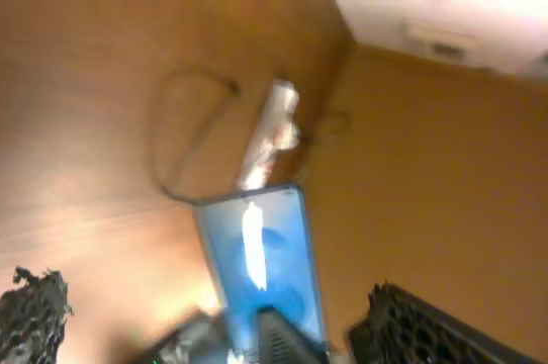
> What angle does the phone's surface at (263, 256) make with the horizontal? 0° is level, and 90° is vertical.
63°
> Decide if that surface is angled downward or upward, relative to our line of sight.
down
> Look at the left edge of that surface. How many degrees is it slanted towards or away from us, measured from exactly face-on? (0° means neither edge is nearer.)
towards by 1°
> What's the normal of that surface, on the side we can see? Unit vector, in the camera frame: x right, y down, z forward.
[0.05, 0.27, -0.96]
